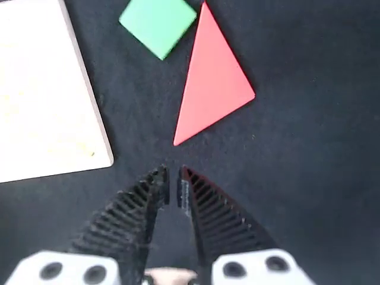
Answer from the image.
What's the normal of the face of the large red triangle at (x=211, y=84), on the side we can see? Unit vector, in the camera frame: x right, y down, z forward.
(-0.05, 0.42, -0.91)
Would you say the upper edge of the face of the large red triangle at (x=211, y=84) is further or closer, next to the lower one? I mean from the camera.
closer
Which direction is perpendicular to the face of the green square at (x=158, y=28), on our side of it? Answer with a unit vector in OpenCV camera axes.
(-0.03, 0.38, -0.93)
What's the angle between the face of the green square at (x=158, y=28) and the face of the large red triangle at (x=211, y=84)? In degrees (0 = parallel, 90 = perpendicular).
3°
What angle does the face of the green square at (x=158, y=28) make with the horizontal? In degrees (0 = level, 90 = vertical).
2°
